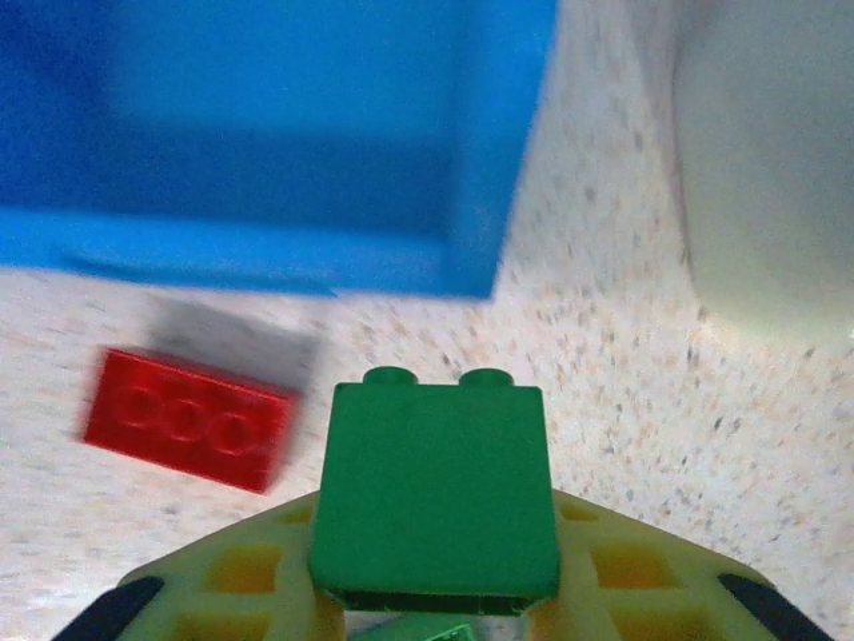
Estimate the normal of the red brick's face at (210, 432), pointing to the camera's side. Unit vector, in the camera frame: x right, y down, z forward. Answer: x=-0.03, y=-0.02, z=-1.00
